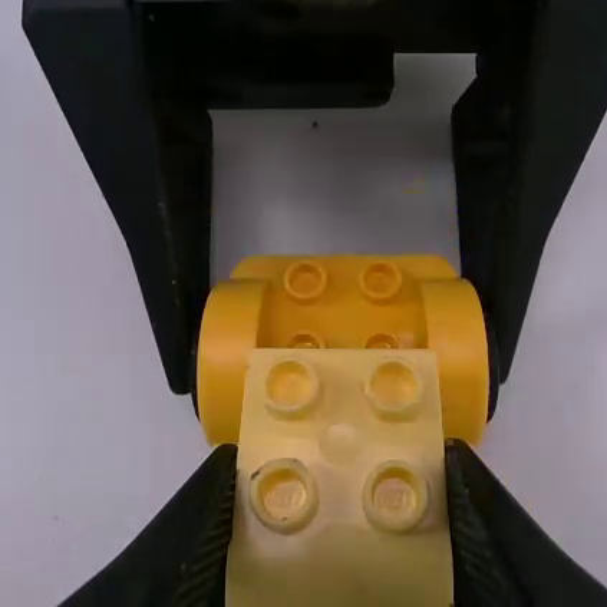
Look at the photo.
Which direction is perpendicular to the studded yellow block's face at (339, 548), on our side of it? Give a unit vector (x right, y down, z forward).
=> (-0.06, -0.43, -0.90)
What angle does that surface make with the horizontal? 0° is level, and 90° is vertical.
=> 4°
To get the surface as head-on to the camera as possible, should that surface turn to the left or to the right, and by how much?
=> 0°
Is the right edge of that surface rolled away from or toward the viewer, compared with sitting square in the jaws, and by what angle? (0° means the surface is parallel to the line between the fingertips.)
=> 0°
